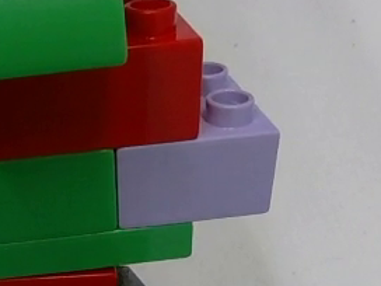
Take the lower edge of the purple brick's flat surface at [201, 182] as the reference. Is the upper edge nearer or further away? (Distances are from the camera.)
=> nearer
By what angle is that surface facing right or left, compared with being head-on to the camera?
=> right by 16 deg
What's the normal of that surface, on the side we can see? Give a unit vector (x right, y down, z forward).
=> [0.22, 0.46, -0.86]
